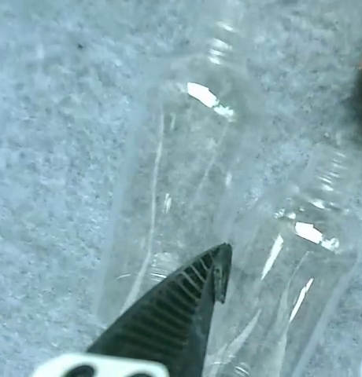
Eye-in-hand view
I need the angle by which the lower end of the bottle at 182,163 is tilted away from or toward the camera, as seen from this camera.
away by 21°
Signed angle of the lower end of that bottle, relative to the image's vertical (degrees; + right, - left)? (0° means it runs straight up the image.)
-23
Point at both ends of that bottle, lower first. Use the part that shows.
115,325 and 248,2
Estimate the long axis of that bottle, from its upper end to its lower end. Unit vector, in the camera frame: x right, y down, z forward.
x=-0.36, y=0.87, z=0.35
